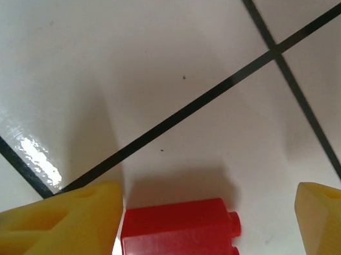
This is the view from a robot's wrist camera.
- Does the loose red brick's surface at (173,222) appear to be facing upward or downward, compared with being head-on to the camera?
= upward
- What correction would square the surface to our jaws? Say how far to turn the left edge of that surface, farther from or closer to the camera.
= turn it 1 degree closer to the camera
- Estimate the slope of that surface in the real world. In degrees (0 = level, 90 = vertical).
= 86 degrees
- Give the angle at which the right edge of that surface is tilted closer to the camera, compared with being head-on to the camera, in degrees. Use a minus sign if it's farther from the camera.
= 6
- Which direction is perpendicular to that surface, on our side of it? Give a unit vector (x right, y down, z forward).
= [-0.06, -0.94, -0.34]
